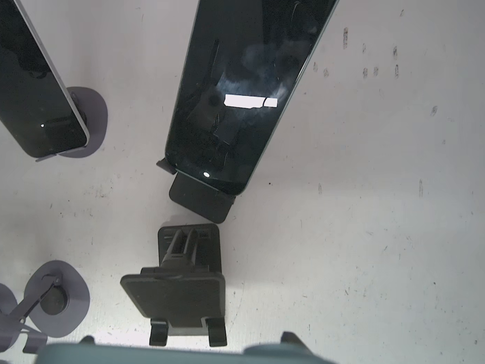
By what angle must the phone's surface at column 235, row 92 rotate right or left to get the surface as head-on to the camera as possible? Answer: Turn it right by 9°
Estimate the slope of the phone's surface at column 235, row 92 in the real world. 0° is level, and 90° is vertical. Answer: 38°
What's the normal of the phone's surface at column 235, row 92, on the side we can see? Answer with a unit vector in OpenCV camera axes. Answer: (-0.13, 0.37, -0.92)
